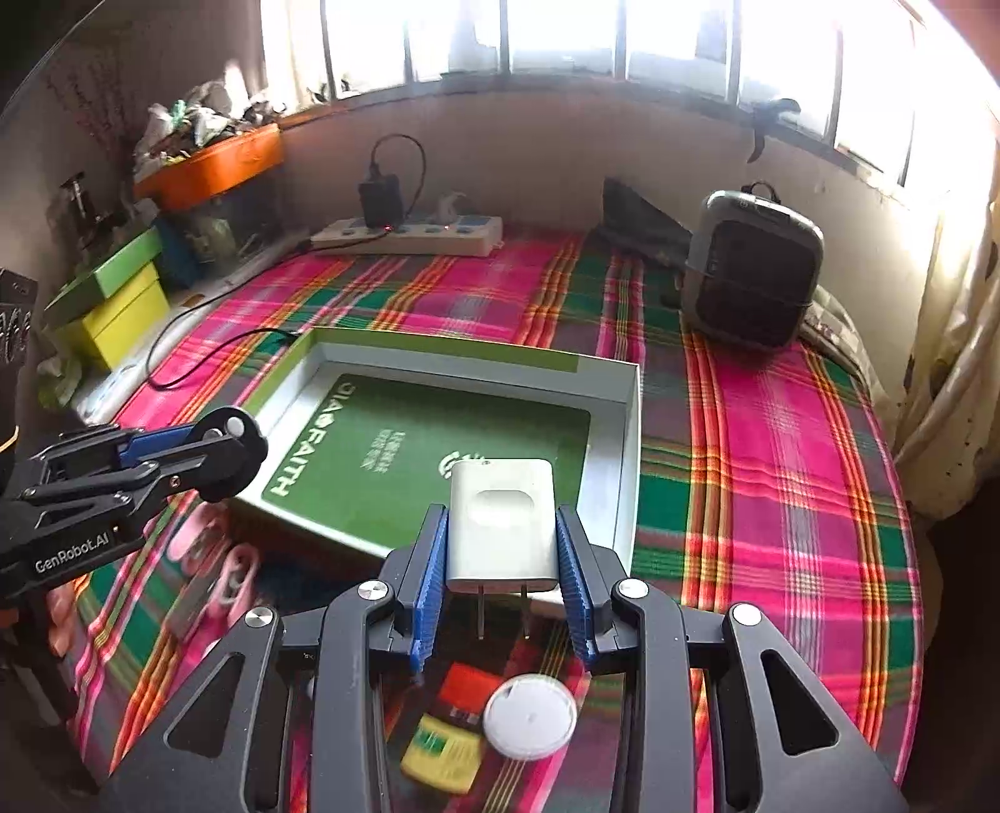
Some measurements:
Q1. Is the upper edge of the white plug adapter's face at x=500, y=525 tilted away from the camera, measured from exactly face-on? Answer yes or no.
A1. Yes.

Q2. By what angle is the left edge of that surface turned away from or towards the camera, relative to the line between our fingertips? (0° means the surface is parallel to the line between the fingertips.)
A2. 2 degrees away from the camera.

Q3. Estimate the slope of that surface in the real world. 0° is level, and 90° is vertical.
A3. 4 degrees.

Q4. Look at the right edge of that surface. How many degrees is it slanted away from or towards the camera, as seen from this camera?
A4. 1 degree towards the camera.

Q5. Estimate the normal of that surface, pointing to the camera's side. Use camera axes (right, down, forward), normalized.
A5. (-0.02, -0.64, -0.77)

